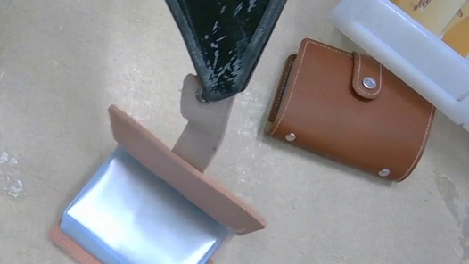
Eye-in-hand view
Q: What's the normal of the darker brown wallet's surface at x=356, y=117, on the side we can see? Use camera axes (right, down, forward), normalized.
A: (0.30, -0.29, -0.91)
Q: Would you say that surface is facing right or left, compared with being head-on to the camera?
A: right
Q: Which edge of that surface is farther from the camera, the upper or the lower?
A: upper
